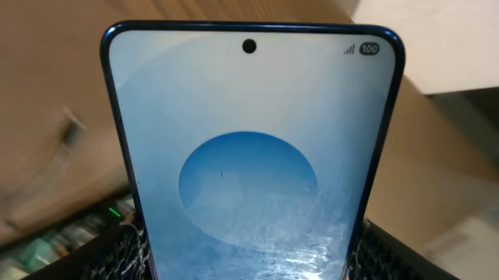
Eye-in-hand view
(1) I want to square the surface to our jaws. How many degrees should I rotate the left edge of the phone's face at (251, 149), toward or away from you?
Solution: turn it 1 deg toward me
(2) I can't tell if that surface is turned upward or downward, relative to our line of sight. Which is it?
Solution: down
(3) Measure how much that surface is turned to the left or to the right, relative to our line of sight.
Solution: 1 deg left
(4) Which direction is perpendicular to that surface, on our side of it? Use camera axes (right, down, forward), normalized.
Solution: (-0.03, 0.39, -0.92)
